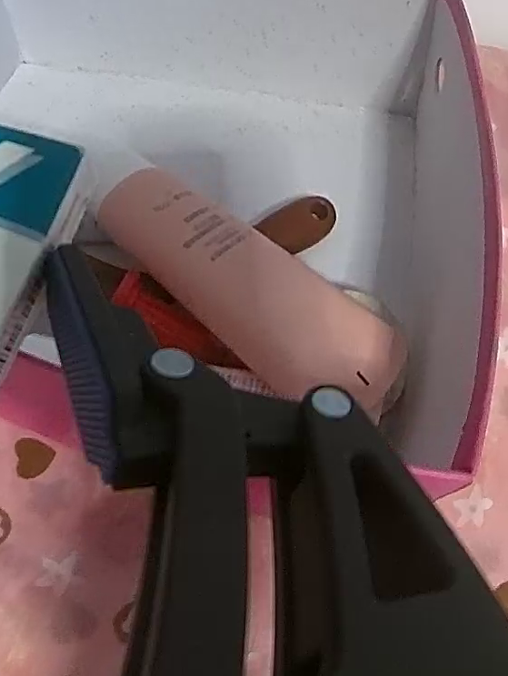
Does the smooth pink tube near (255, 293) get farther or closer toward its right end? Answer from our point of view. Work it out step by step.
Ends: right (394, 398); left (110, 188)
Axis, left to right (right, down, forward): (0.79, 0.61, -0.10)
Result: Closer.
